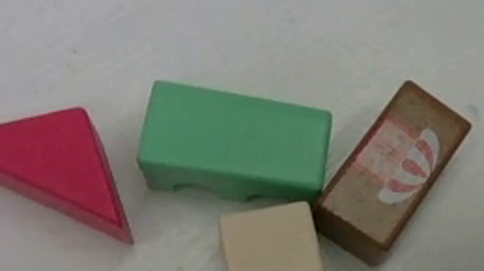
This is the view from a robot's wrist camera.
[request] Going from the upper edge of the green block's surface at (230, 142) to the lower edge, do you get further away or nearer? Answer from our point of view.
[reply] Nearer
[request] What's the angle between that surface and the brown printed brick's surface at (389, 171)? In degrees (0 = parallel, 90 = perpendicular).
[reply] 6 degrees
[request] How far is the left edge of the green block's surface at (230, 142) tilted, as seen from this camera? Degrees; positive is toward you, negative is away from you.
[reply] 4
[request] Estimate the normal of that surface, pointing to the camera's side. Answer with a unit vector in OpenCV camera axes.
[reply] [0.08, -0.37, -0.92]
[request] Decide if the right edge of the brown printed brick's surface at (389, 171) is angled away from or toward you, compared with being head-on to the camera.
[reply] Away
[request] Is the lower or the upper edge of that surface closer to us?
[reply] Lower
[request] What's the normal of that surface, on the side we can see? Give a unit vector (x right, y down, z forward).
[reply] [0.08, -0.27, -0.96]
